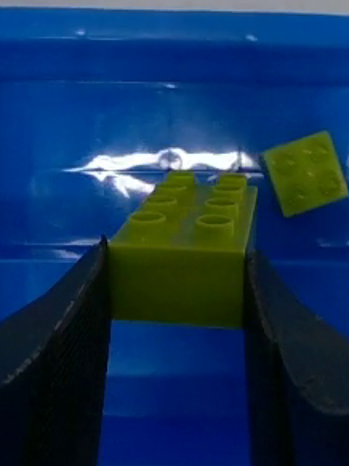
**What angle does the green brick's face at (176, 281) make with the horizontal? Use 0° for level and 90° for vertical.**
9°.

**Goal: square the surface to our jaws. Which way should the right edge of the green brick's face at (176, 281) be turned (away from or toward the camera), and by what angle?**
Turn it away from the camera by 3°.

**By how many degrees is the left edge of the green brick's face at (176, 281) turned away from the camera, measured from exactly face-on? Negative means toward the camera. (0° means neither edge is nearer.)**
6

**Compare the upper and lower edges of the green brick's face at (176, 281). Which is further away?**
Lower.

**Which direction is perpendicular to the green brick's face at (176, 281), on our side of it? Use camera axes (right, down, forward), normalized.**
x=-0.11, y=0.20, z=-0.97

